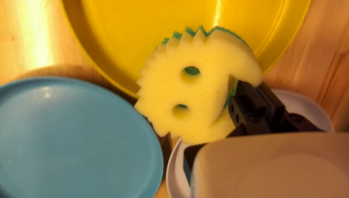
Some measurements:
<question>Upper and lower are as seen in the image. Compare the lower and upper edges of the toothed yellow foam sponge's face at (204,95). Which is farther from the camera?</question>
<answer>lower</answer>
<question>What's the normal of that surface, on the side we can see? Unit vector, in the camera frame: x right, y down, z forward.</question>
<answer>[-0.03, 0.44, -0.90]</answer>
